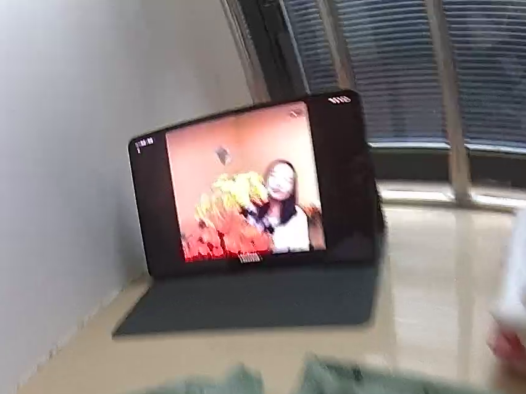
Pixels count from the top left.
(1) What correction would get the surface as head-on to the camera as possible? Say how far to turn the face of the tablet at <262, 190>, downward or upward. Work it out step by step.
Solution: Normal (right, down, forward): [-0.36, 0.02, -0.93]
Result: 0 degrees
